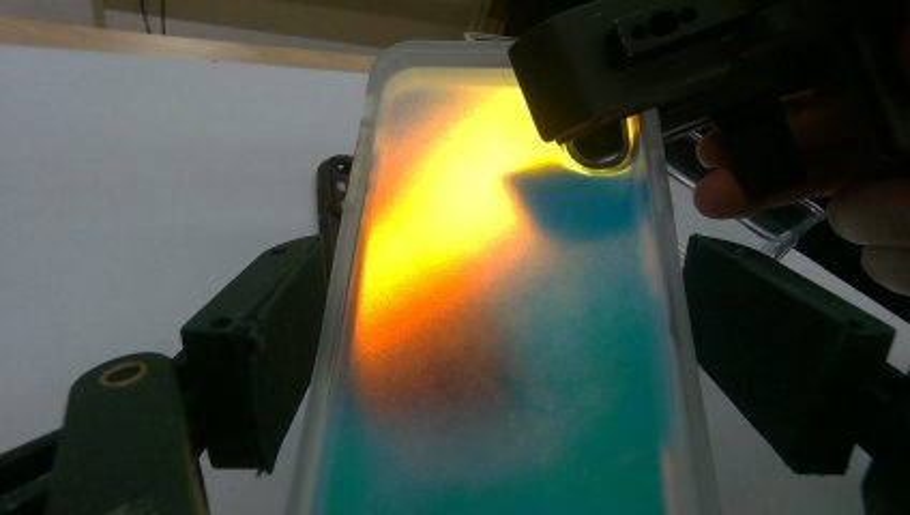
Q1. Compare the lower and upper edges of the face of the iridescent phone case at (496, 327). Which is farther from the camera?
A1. The upper edge

